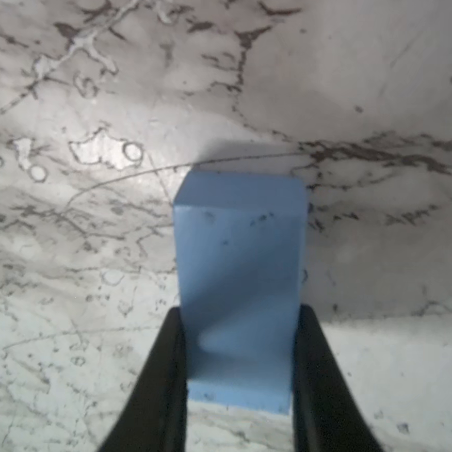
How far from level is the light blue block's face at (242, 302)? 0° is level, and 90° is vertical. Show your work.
Normal (right, down, forward): x=-0.14, y=0.55, z=-0.82
Up: x=-0.17, y=0.59, z=-0.79
Result: 3 deg.
